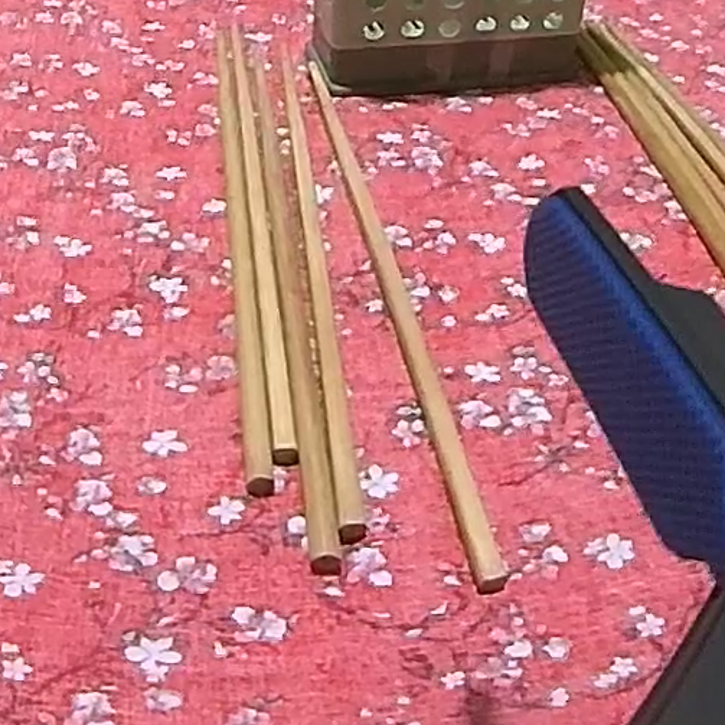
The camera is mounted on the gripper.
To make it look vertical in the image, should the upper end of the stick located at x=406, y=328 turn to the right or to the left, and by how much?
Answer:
turn it 19 degrees right
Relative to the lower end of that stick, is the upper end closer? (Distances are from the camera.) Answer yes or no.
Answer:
no
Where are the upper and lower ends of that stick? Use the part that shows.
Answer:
x=308, y=61 and x=495, y=592
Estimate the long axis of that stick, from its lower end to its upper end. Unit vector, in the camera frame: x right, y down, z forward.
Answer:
[-0.21, -0.73, 0.65]
